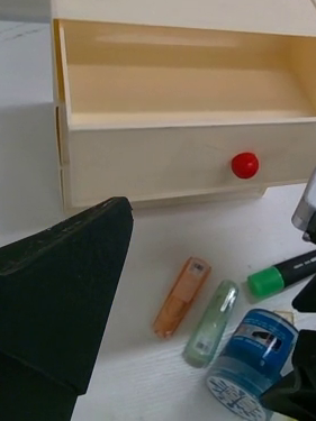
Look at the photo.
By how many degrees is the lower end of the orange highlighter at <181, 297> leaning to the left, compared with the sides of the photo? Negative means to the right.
29
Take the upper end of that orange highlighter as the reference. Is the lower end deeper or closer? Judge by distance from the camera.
Closer.
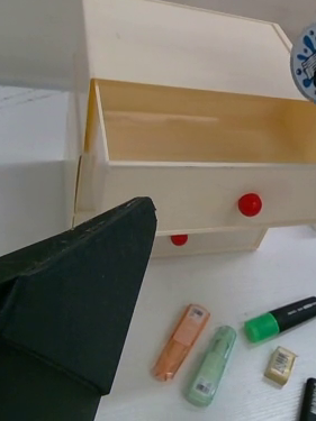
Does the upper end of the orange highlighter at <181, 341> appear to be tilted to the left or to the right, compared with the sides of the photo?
To the right.
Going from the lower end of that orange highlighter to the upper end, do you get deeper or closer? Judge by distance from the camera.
Deeper.
